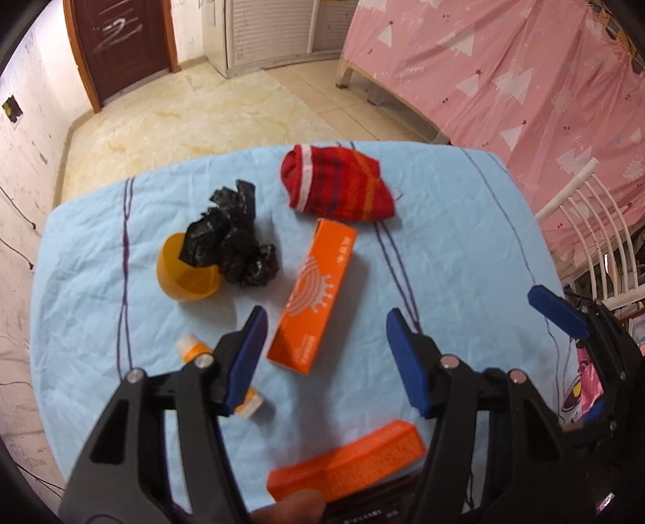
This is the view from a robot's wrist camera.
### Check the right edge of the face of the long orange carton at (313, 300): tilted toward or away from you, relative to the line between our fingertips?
Away.

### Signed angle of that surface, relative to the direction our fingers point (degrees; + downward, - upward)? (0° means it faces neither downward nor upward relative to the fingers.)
-39

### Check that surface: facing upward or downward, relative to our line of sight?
Up.

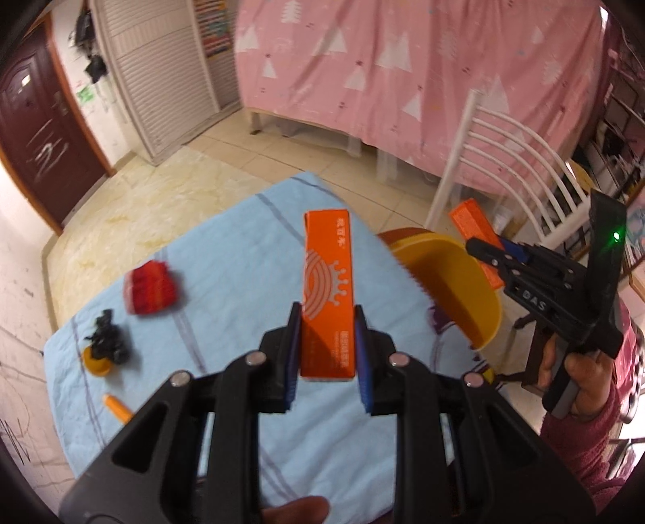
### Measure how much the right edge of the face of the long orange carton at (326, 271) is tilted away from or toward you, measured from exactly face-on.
2° toward.

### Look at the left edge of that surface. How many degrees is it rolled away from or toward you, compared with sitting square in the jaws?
3° away.

